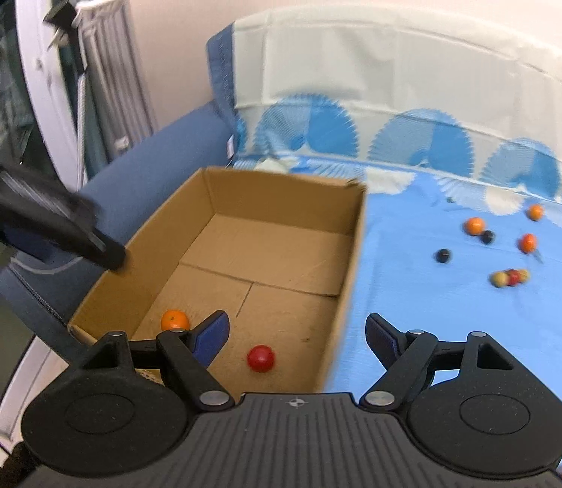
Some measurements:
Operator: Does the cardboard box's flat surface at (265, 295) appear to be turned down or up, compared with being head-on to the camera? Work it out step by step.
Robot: Normal (right, down, forward): [-0.09, -0.72, -0.69]
Result: up
